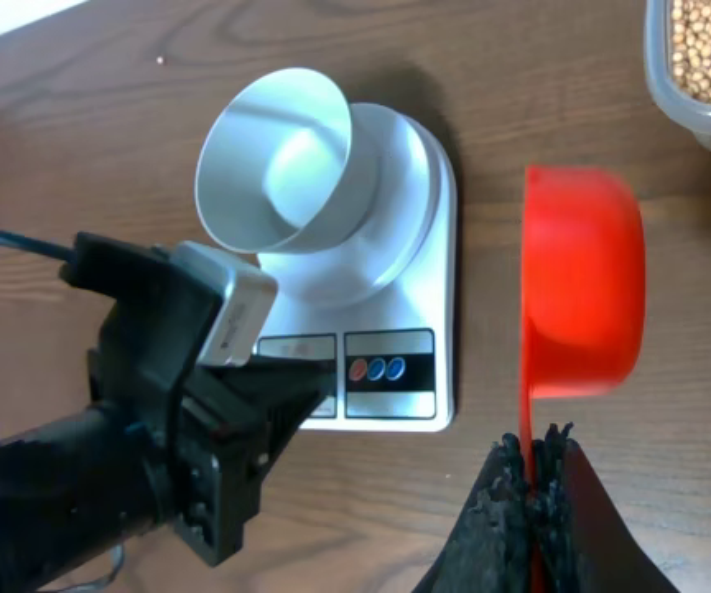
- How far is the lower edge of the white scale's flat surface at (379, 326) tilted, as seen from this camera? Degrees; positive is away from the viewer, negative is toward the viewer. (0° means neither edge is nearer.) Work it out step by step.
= Normal (right, down, forward): (-0.61, -0.07, -0.79)
Result: -2
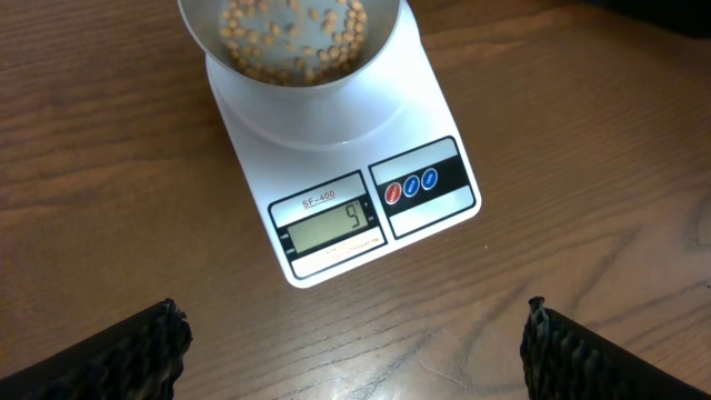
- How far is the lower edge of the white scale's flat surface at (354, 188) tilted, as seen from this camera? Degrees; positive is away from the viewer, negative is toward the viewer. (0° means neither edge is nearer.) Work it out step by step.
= Normal (right, down, forward): (0.17, -0.01, -0.99)
Result: -2
